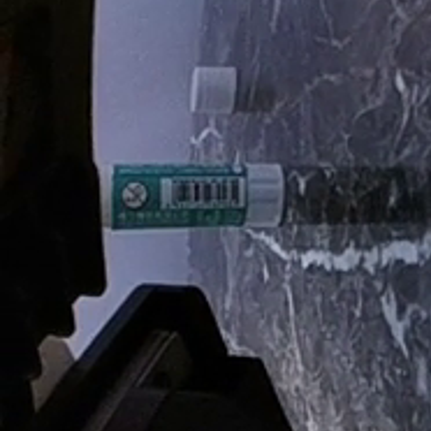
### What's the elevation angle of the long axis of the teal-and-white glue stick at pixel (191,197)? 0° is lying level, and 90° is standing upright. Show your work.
Ends: right (283,195); left (99,199)
Axis, left to right (right, down, forward): x=0.99, y=-0.01, z=0.15
Up: x=-0.99, y=0.00, z=-0.14
Result: 89 degrees

